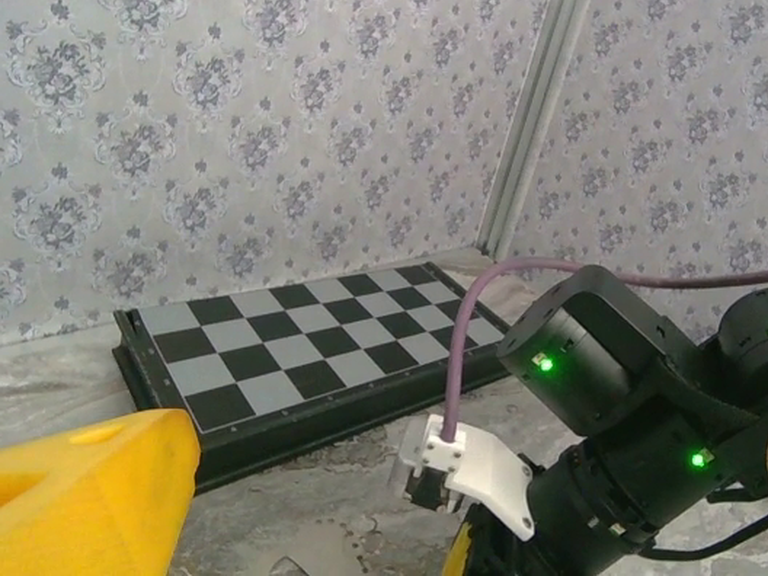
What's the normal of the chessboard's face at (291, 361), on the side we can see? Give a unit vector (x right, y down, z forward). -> [0.20, -0.84, -0.51]
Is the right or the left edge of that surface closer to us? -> left
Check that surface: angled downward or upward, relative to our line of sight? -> up
